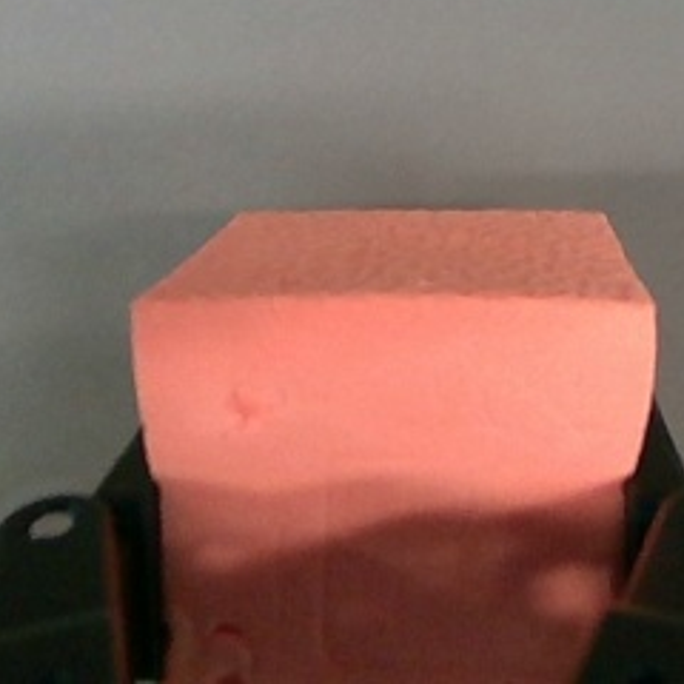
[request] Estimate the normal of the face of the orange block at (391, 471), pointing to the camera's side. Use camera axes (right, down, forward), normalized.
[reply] (-0.11, 0.33, -0.94)
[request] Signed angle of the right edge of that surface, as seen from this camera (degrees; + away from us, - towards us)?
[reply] -4
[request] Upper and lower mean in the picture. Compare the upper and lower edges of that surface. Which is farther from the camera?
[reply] Lower.
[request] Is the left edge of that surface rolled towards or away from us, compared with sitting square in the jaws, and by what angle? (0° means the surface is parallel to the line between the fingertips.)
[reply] 0°.
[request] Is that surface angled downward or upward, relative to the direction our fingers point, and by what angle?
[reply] 4° up.
